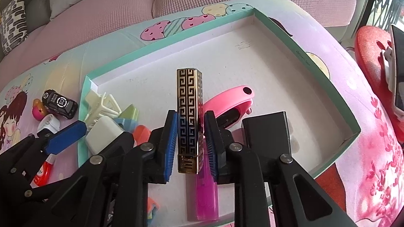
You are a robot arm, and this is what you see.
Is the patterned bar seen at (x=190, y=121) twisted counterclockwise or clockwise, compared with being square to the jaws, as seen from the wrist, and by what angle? 0 degrees
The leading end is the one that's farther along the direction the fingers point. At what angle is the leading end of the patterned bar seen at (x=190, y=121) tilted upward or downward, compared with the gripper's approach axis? Up by 60 degrees
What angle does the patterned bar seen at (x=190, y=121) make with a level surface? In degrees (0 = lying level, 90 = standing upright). 25 degrees
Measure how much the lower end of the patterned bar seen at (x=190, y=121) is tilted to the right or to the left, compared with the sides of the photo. 0 degrees
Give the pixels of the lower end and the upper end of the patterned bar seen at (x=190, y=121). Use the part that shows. (x=190, y=173) and (x=190, y=68)
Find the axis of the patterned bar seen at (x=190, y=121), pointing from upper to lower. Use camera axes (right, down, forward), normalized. (0.02, 1.00, -0.01)
